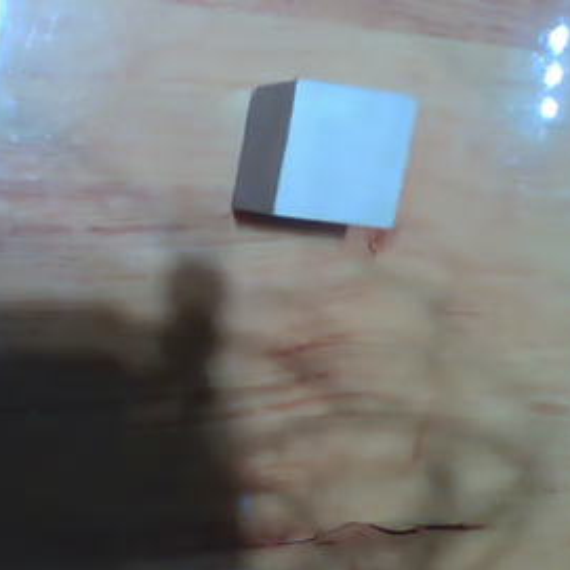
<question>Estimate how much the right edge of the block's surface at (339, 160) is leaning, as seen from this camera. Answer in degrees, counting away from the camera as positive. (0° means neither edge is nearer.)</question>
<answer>25</answer>
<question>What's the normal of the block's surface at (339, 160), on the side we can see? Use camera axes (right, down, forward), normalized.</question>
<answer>[0.37, 0.14, -0.92]</answer>
